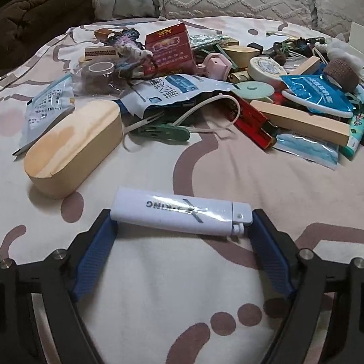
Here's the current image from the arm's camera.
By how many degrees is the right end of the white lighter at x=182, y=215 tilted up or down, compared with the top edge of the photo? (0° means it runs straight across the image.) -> 8 deg down
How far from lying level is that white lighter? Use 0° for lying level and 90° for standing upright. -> 2 deg
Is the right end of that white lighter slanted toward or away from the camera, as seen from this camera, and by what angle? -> 1 deg away from the camera
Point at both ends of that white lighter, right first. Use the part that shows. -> x=253, y=222 and x=111, y=203
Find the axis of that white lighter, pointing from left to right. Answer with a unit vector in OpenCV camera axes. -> [0.99, 0.14, 0.00]
